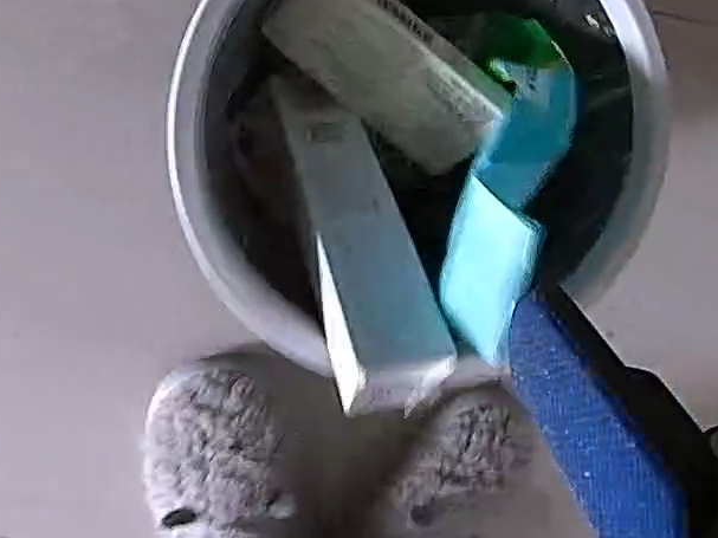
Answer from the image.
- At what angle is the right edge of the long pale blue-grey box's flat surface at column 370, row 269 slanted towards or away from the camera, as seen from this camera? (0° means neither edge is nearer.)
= away from the camera by 7°
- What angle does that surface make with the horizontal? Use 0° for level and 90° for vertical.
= 54°
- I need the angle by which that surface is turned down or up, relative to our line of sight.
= up by 38°
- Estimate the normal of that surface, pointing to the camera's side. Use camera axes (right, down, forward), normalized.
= x=0.08, y=-0.61, z=-0.79
